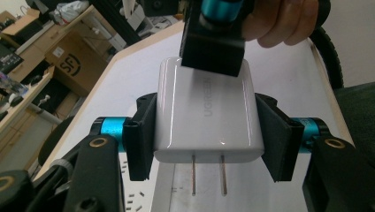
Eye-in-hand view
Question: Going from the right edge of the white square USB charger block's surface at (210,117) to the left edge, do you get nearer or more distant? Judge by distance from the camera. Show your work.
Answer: Normal (right, down, forward): (0.07, -0.48, -0.87)
Result: Nearer

